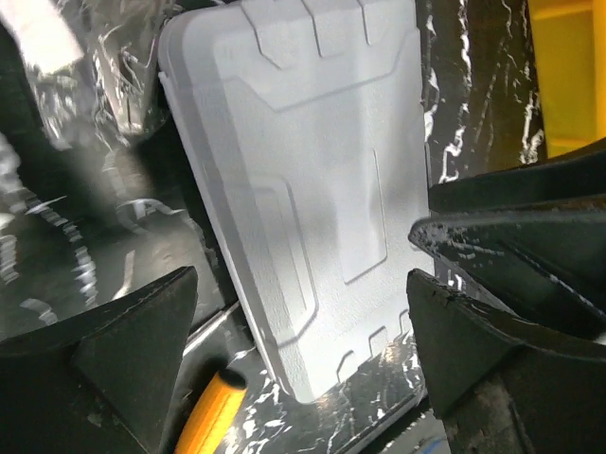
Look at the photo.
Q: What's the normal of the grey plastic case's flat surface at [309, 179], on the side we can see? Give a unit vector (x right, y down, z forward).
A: x=0.56, y=0.27, z=-0.78
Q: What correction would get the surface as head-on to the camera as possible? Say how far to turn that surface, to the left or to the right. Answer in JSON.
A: {"turn": "left", "degrees": 35}
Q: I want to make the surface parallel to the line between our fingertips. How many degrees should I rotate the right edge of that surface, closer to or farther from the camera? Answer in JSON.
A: {"turn": "closer", "degrees": 34}
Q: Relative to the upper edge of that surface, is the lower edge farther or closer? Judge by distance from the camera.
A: Farther.
